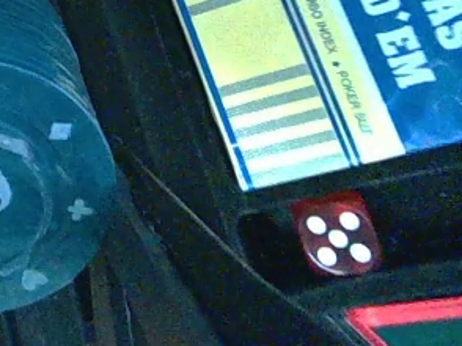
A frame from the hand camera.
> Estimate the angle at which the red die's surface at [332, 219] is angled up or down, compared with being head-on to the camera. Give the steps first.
Normal (right, down, forward): x=-0.06, y=0.14, z=-0.99
Result: Down by 11°.
